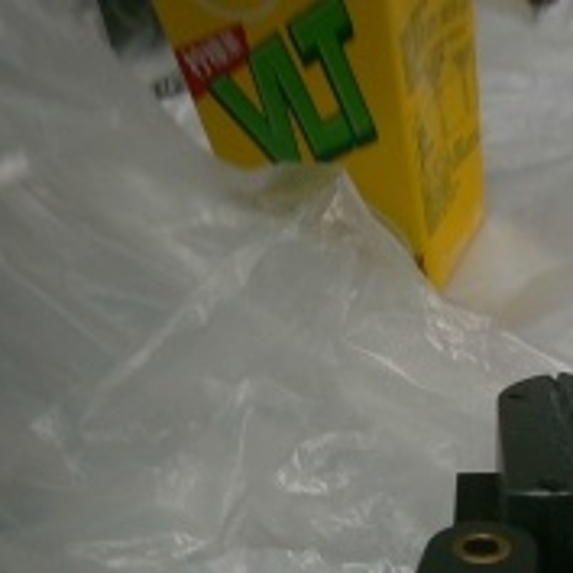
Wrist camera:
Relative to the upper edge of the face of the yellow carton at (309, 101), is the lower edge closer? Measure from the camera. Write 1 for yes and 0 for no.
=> 0
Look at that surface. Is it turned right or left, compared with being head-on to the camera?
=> Left
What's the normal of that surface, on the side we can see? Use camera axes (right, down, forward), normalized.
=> x=-0.51, y=0.65, z=-0.57
